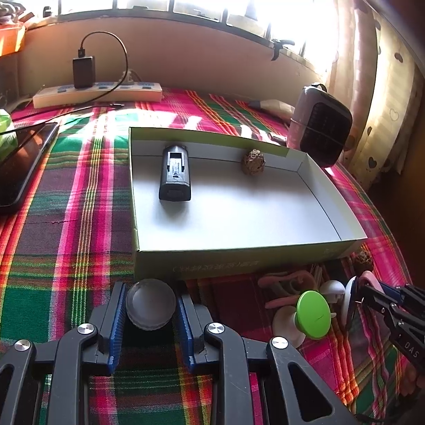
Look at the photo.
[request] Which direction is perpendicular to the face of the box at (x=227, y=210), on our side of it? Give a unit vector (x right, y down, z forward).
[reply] x=0.31, y=-0.66, z=-0.68
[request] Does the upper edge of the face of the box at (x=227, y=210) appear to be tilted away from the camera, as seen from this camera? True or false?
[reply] true
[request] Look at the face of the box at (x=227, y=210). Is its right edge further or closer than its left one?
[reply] further
